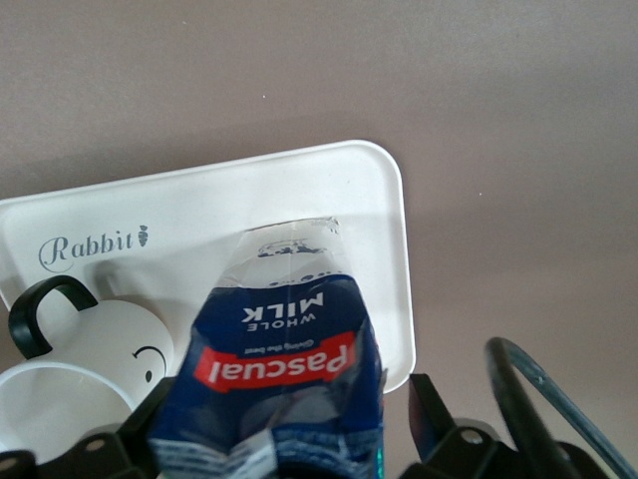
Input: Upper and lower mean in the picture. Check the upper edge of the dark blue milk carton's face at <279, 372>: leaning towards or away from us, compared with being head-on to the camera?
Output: Away
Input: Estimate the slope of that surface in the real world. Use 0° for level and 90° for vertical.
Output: 88 degrees
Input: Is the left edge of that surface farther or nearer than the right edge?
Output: Farther
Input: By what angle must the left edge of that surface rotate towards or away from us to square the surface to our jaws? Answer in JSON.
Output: {"turn": "towards", "degrees": 5}
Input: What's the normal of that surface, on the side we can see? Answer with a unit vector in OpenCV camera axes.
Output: x=-0.10, y=-0.92, z=-0.38
